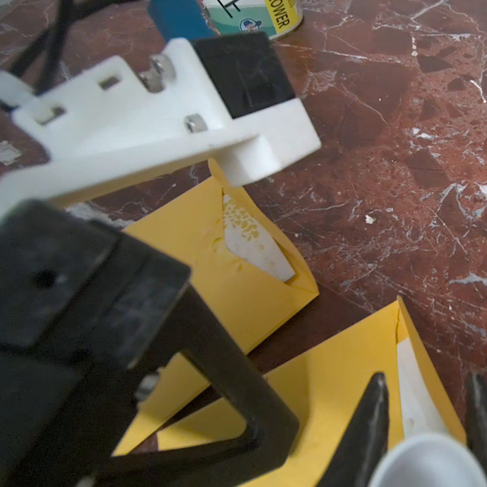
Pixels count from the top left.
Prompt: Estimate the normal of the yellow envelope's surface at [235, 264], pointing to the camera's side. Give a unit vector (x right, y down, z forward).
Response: x=-0.43, y=-0.51, z=-0.74

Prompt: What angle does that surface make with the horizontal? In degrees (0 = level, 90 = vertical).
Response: 1 degree

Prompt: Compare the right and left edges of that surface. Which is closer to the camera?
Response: right

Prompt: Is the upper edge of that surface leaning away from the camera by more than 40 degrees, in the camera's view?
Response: no

